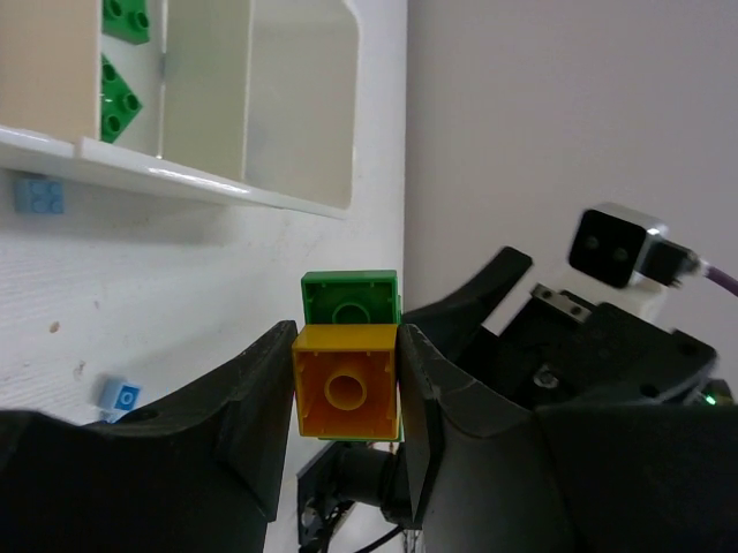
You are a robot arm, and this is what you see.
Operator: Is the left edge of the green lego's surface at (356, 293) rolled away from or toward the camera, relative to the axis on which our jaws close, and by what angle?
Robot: away by 6°
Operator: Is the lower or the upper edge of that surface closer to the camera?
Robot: upper
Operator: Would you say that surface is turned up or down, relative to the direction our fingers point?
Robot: up
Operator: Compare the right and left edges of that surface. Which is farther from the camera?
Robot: left
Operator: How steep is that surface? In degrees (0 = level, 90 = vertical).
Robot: 74°
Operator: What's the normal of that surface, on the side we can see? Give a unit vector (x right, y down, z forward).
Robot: (-0.11, 0.27, -0.96)
